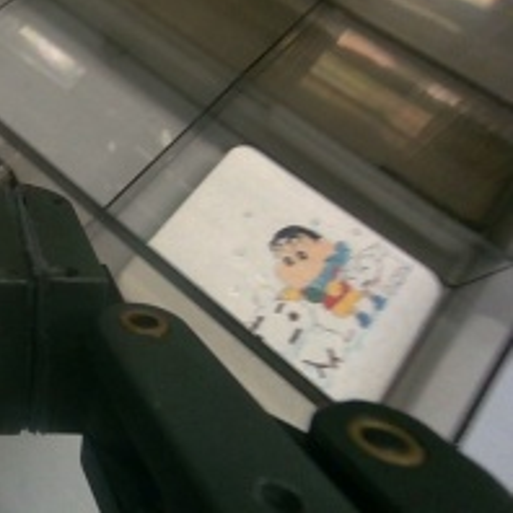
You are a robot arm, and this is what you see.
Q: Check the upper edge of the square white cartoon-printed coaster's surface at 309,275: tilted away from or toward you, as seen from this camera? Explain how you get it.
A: Normal (right, down, forward): (0.45, -0.40, -0.80)
Result: away
